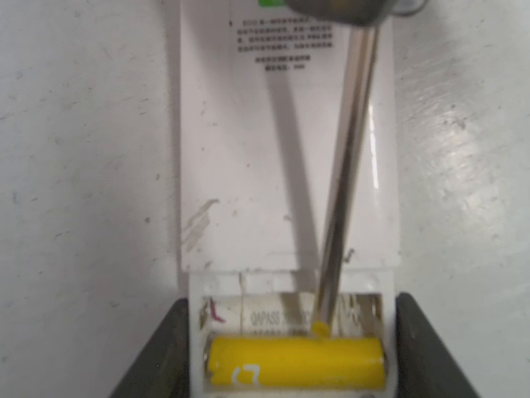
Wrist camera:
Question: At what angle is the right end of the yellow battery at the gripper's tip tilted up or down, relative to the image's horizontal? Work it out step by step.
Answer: Ends: right (384, 360); left (206, 361)
Result: 0 degrees

